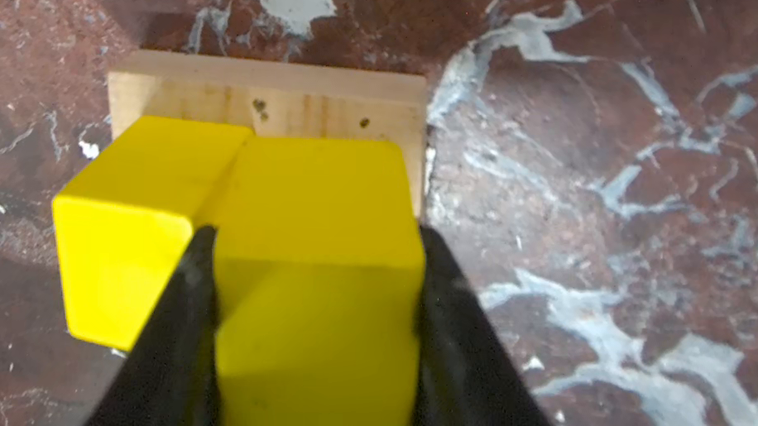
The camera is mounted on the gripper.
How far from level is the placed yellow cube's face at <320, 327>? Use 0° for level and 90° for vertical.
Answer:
16 deg.
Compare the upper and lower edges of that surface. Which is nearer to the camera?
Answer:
Upper.
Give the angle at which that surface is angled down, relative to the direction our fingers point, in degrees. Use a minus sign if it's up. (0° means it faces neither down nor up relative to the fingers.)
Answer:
-21
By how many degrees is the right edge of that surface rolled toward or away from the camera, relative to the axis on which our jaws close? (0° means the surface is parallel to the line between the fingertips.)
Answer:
Toward by 1 deg.
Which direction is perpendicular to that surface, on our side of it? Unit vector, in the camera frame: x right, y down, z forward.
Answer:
(0.11, 0.51, -0.85)
